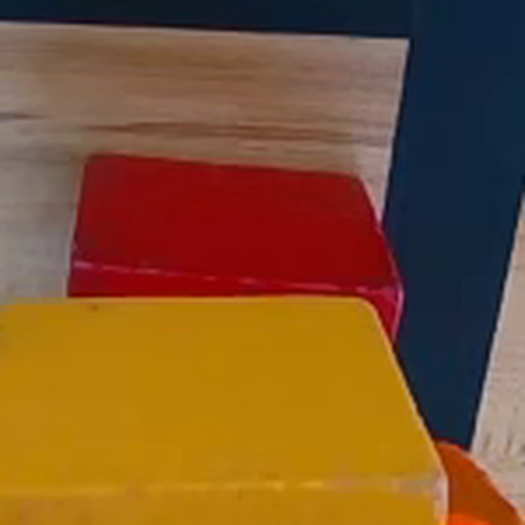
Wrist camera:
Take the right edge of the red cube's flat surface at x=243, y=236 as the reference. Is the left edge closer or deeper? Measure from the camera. closer
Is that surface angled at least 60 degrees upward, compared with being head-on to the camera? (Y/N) Y
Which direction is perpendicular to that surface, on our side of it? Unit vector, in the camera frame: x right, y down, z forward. x=0.11, y=-0.92, z=-0.38
